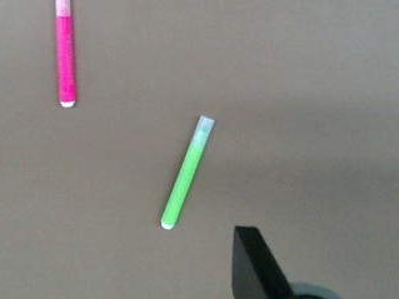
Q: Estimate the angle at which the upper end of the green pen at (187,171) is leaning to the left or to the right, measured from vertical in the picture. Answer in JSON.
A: {"direction": "right", "degrees": 21}
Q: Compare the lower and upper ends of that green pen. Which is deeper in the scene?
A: The lower end
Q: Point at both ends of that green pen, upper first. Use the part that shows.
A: (208,117) and (165,228)
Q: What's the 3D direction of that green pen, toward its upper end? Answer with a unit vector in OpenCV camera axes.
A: (0.36, -0.91, -0.21)
